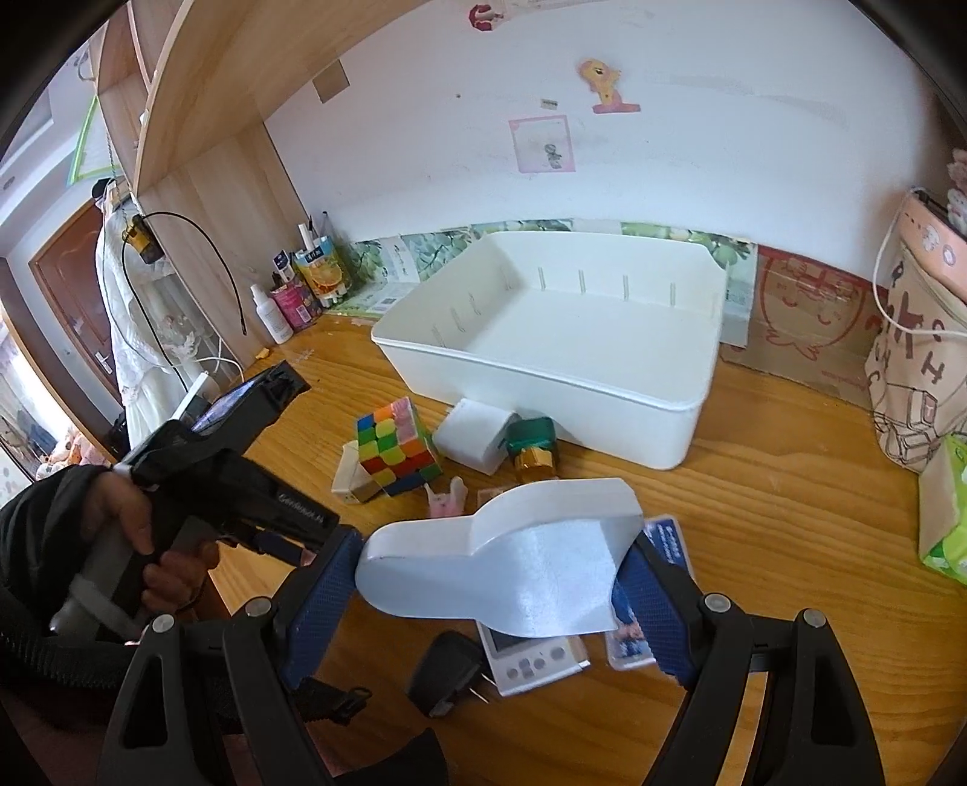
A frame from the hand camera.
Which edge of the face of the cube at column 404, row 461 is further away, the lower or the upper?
the lower edge
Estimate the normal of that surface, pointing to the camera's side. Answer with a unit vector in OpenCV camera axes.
(0.30, 0.56, -0.77)
